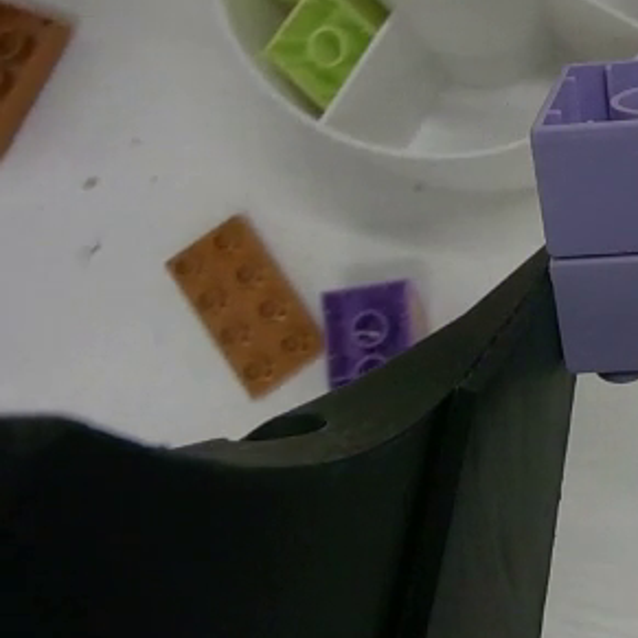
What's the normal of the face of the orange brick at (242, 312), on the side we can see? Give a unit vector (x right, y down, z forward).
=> x=-0.36, y=-0.04, z=-0.93
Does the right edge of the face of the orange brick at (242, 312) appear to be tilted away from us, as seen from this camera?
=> No
